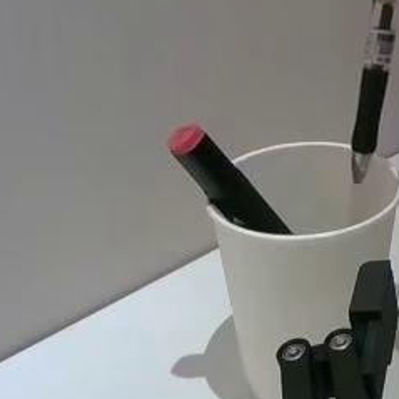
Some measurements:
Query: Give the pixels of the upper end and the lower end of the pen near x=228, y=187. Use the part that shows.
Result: x=174, y=132 and x=281, y=240
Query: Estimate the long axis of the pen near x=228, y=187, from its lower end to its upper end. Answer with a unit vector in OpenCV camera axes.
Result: [-0.61, -0.62, -0.50]
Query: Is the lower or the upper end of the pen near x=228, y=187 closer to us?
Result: Upper.
